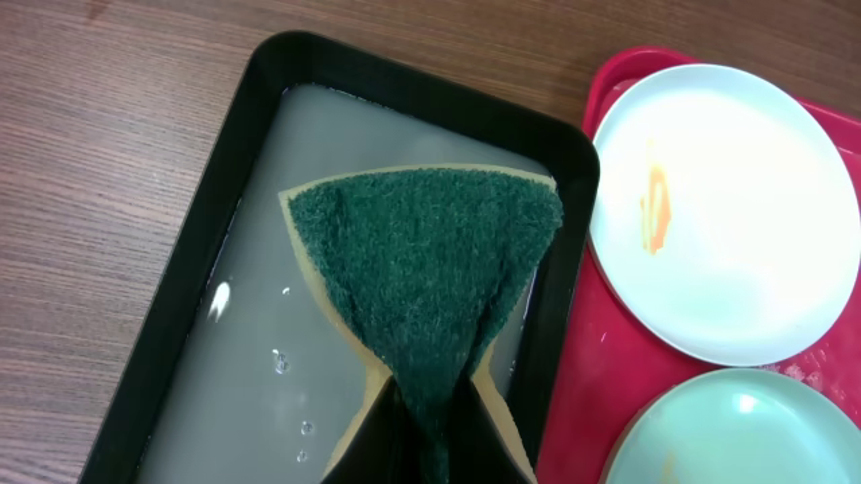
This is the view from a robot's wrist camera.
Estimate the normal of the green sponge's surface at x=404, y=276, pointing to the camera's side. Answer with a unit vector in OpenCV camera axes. [-0.01, -0.05, -1.00]
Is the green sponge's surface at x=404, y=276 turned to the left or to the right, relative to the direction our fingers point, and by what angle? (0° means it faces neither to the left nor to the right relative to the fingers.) to the left by 1°
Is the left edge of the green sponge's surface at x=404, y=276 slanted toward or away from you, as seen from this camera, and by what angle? away from me by 4°
